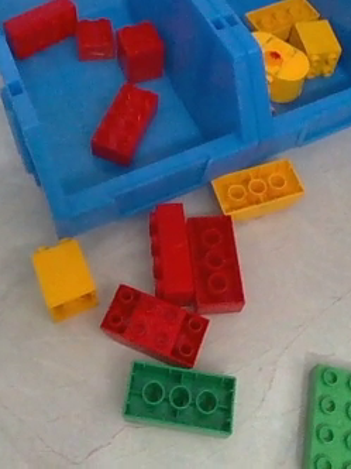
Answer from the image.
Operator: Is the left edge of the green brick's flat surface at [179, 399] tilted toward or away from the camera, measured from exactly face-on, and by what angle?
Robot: toward by 3 degrees
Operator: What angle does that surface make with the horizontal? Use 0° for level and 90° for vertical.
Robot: 3 degrees
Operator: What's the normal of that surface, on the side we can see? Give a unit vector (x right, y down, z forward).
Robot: [0.04, -0.38, -0.92]
